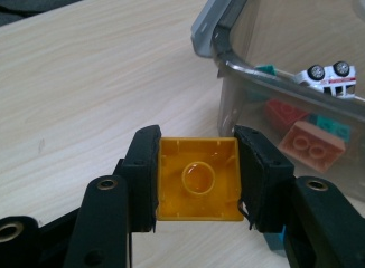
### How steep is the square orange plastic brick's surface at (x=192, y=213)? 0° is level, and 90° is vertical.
6 degrees.

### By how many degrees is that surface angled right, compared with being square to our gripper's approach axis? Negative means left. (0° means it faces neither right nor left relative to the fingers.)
5

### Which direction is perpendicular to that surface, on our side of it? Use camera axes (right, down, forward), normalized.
x=0.09, y=-0.39, z=-0.92

